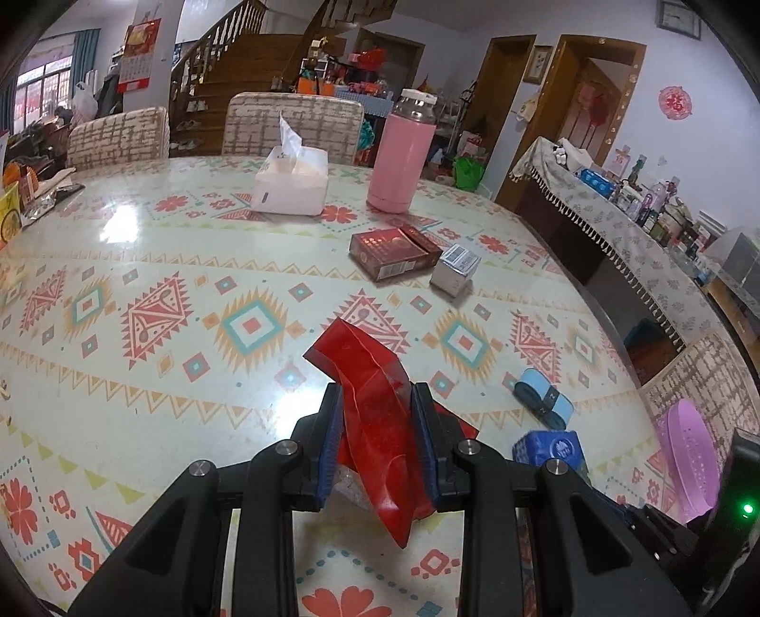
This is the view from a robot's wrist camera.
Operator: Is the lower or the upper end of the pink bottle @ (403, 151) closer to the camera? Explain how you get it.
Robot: Ends: lower (384, 212); upper (422, 91)
Axis, upper to lower (right, down, forward): [-0.26, 0.72, 0.65]
Result: upper
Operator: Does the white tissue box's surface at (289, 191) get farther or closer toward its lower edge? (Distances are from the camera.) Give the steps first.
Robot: Normal (right, down, forward): [0.18, 0.65, -0.73]
Result: farther
